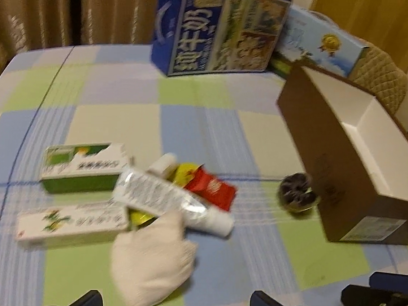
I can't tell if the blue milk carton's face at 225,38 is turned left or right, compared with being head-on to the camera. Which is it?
right
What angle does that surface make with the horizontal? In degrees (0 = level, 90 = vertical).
89°
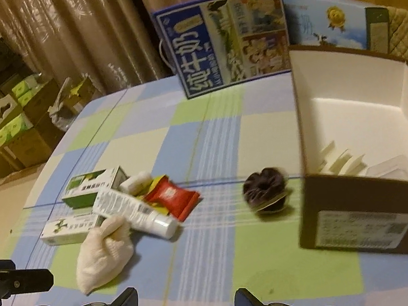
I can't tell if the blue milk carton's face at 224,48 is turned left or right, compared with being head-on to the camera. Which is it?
right
